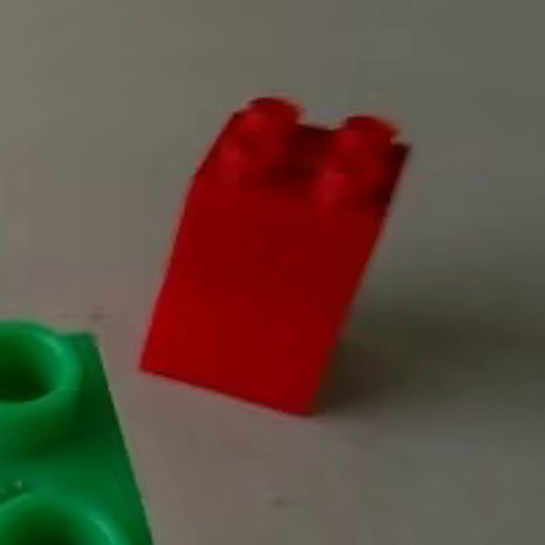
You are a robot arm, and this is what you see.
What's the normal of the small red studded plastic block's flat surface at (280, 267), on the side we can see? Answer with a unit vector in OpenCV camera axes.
(-0.01, 0.37, -0.93)

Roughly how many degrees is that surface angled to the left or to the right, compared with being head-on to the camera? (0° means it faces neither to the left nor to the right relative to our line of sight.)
0 deg

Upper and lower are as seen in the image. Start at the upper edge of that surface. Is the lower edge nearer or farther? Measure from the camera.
Farther

